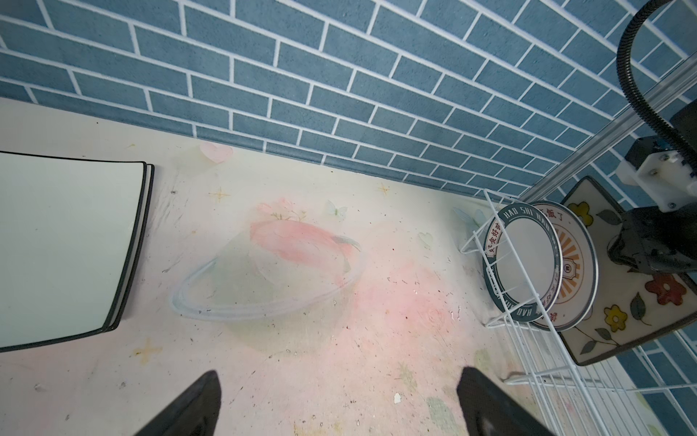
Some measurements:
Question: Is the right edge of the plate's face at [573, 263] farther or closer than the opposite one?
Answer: Closer.

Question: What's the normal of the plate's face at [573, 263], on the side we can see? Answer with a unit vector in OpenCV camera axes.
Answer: (-0.99, -0.01, -0.17)

